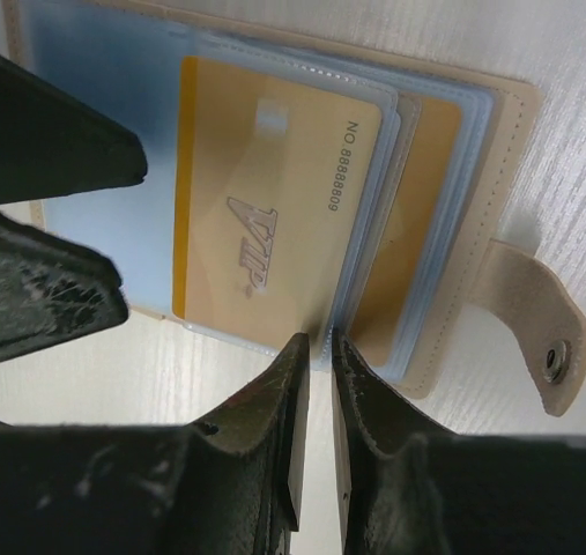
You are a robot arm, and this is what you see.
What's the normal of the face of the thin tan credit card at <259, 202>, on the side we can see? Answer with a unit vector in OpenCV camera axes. [-0.29, 0.44, -0.85]
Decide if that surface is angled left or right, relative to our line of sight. left
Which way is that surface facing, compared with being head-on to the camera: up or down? down
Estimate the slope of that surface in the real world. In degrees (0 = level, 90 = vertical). 4 degrees
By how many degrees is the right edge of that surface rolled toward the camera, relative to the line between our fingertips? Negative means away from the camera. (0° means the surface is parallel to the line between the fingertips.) 13
